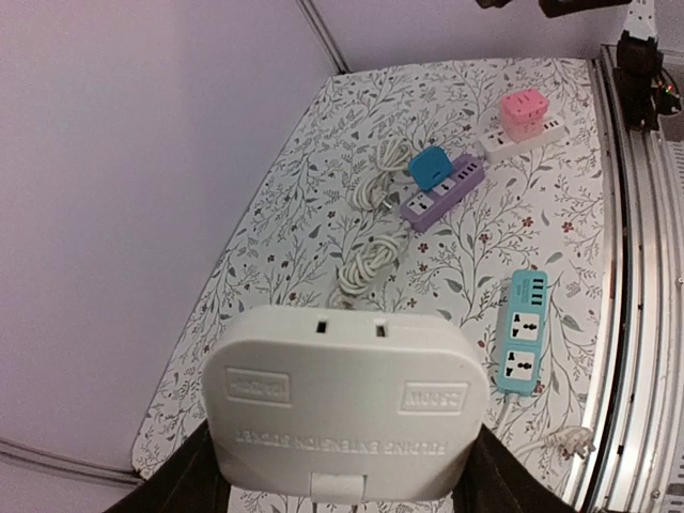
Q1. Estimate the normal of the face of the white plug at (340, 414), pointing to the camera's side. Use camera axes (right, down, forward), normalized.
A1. x=-0.04, y=0.26, z=-0.97

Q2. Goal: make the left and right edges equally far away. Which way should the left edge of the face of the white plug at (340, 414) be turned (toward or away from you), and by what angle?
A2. turn it 3° toward me

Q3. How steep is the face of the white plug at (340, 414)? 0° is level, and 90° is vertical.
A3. 51°

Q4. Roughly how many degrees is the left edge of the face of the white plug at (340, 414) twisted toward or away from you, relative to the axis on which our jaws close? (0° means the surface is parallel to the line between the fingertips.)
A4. 2° away from me

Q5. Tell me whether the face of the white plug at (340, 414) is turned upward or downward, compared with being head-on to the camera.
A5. downward

